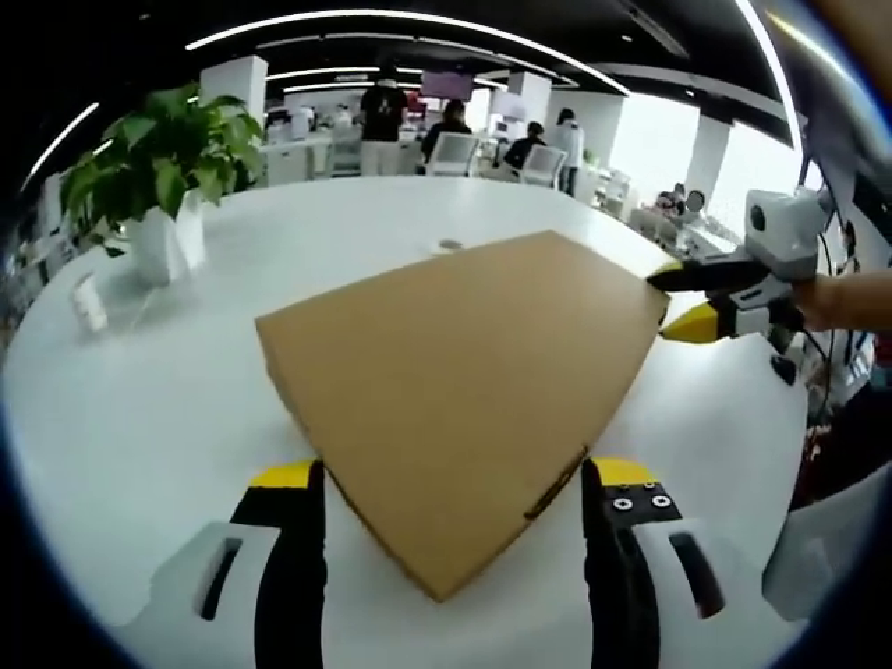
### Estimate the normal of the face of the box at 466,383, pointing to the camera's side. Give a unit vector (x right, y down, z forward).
x=0.12, y=-0.73, z=-0.67

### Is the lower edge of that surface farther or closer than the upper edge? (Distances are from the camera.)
closer

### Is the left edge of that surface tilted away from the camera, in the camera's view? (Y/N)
N

